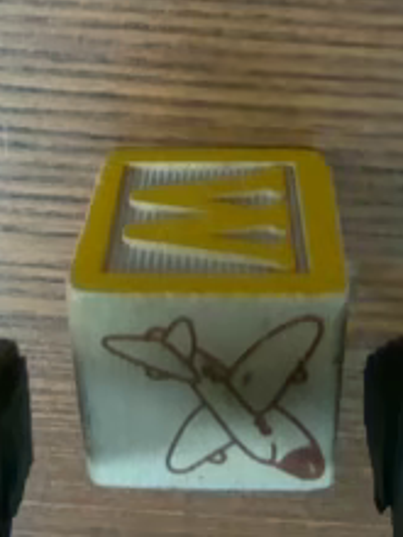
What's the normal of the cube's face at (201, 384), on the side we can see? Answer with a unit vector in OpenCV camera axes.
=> [-0.03, 0.49, -0.87]
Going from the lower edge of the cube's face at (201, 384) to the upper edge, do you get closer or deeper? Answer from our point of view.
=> Closer
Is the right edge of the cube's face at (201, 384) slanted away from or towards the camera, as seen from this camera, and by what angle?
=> Towards by 2°
